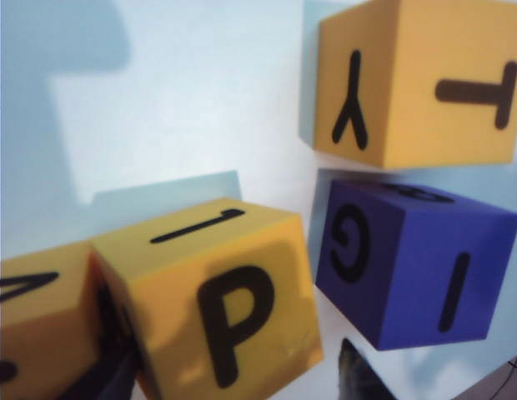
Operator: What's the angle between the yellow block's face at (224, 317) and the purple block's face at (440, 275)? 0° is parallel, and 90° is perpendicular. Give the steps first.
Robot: Normal (right, down, forward): (0.52, 0.09, -0.85)
Other normal: (0.28, 0.25, -0.93)
Result: 17 degrees.
